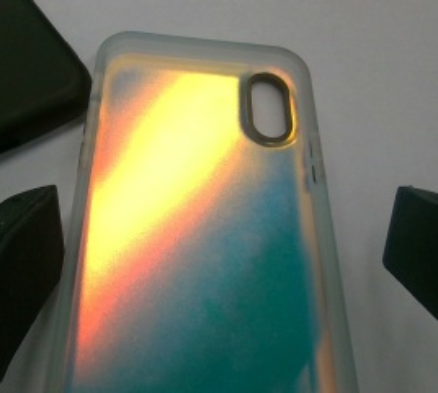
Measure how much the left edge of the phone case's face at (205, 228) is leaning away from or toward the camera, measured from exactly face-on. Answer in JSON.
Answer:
{"direction": "toward", "degrees": 11}
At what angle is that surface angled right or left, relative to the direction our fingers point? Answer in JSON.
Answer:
{"direction": "right", "degrees": 11}
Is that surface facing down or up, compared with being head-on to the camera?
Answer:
Up
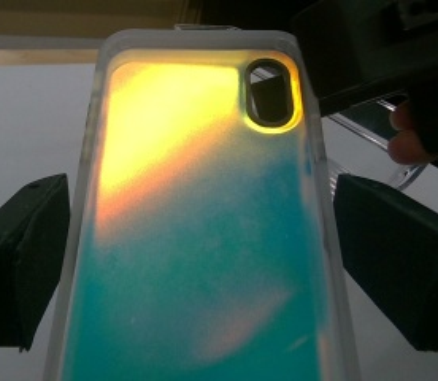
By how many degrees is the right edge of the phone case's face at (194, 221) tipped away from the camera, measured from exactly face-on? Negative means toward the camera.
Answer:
4
